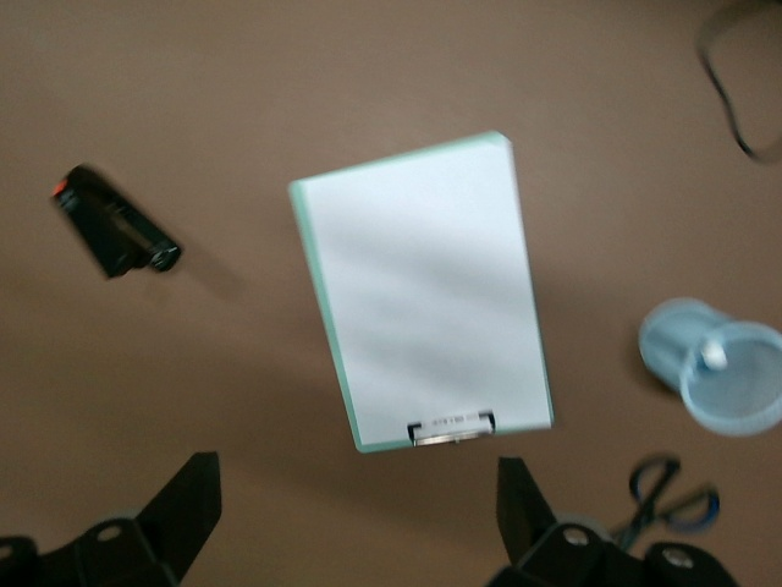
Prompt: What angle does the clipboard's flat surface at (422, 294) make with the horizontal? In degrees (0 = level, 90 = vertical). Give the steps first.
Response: Normal (right, down, forward): x=-0.12, y=0.19, z=-0.97
Up: x=-0.12, y=0.19, z=-0.97
Result: 0 degrees

